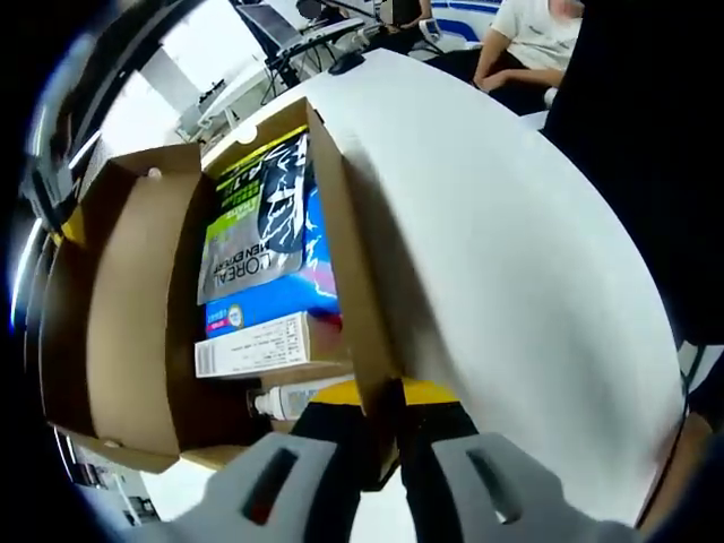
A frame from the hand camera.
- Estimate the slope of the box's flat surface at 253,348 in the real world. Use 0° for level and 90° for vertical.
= 1°
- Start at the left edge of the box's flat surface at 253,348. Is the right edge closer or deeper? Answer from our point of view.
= closer
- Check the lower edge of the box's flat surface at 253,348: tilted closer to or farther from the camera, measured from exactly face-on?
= closer
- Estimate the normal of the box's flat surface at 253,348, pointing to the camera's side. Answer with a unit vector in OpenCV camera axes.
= x=-0.36, y=-0.38, z=-0.85
